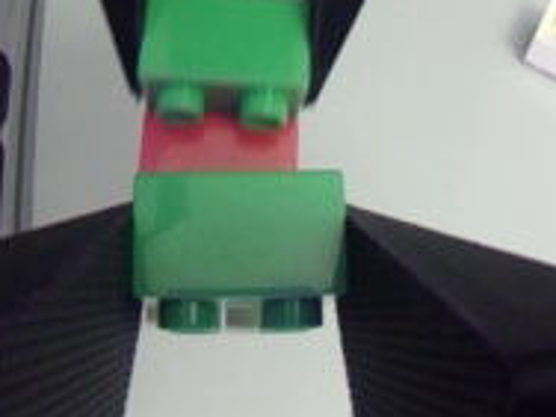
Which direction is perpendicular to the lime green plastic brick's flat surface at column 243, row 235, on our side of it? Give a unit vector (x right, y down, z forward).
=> (0.07, -0.07, -1.00)
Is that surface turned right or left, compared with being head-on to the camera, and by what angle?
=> right by 1 deg
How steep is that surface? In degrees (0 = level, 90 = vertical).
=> 21 deg
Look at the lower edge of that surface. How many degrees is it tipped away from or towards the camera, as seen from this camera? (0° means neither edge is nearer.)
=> towards by 2 deg
